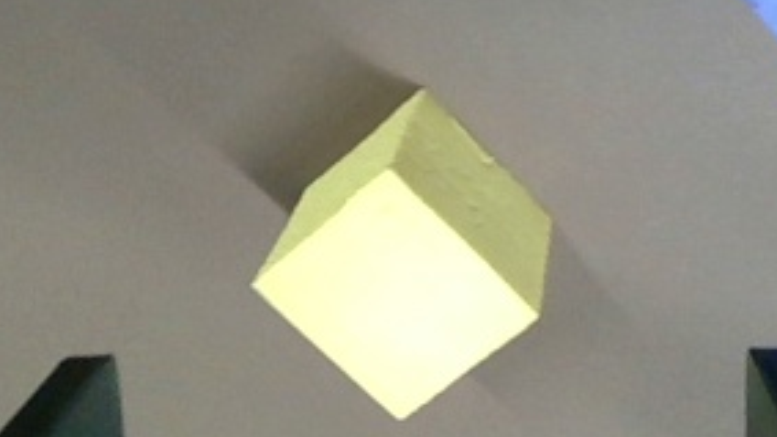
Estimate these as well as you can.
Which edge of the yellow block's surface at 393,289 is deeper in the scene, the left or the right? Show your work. Normal (right, down, forward): [-0.19, 0.48, -0.86]
Result: The left edge.
